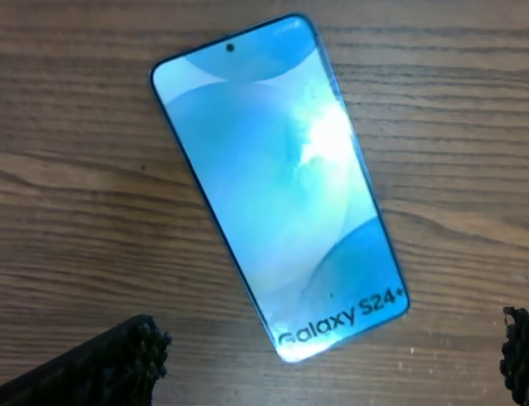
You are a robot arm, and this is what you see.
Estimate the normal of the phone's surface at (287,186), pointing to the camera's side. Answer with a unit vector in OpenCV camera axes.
(-0.03, 0.18, -0.98)
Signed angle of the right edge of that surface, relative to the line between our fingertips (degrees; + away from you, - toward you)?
9
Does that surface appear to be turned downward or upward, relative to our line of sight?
downward
